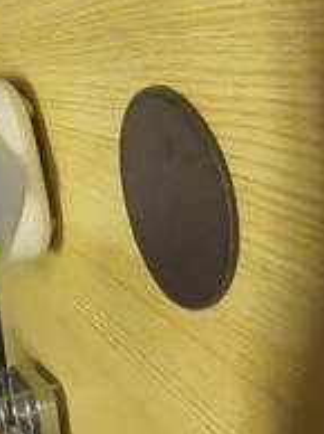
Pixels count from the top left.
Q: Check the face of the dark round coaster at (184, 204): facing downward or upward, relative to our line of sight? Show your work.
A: Normal (right, down, forward): x=-0.86, y=0.22, z=-0.45
Result: down
